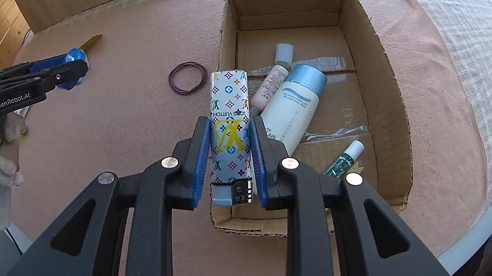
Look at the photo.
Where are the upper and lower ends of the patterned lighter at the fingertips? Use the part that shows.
229,70 and 231,206
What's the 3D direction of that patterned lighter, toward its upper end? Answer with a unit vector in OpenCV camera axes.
[-0.02, -1.00, 0.07]
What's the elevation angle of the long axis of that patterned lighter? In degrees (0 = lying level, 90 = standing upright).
11 deg
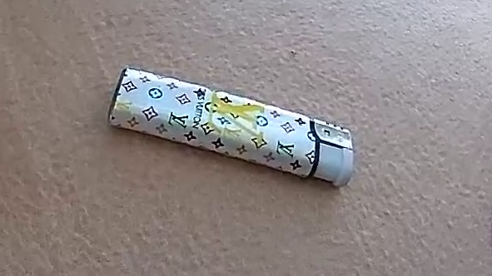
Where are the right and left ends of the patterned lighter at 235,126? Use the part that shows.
354,164 and 114,93
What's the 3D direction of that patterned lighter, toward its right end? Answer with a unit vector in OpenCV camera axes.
[0.95, 0.28, 0.15]
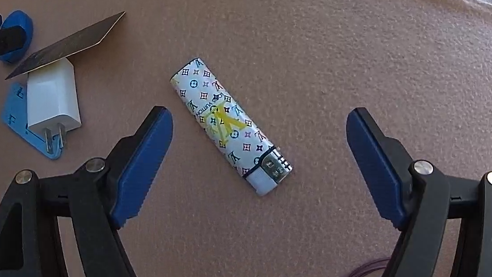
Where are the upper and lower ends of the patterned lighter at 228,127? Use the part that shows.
183,66 and 277,185
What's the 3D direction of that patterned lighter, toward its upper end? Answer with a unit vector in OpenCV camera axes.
[-0.62, -0.77, 0.12]
